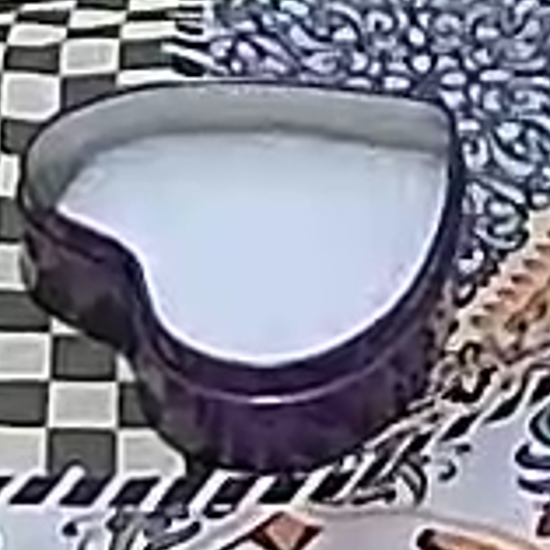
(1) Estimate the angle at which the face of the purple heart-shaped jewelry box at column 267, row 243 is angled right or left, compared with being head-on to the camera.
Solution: 7 deg left
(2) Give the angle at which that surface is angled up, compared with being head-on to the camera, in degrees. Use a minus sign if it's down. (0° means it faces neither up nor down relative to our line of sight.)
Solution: 44
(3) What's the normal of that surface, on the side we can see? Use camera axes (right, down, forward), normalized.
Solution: (-0.08, -0.69, -0.72)
